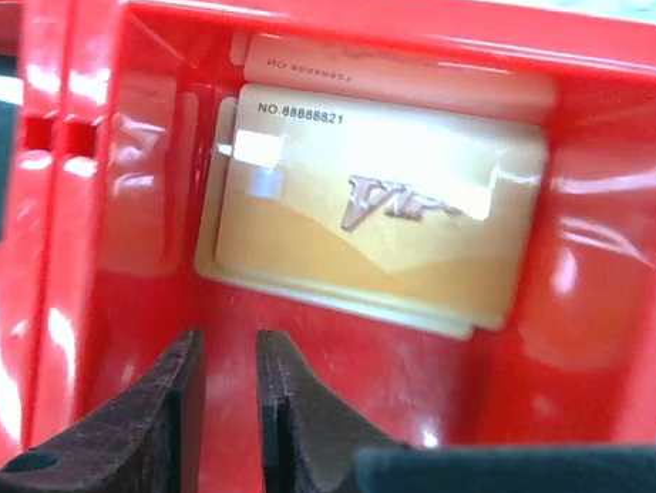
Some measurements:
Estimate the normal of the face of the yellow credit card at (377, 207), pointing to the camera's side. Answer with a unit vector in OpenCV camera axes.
(-0.03, 0.09, -1.00)
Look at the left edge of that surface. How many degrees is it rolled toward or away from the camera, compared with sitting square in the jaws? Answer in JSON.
{"direction": "away", "degrees": 9}
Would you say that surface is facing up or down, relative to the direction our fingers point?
up
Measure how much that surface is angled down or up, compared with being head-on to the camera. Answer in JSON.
{"direction": "down", "degrees": 1}
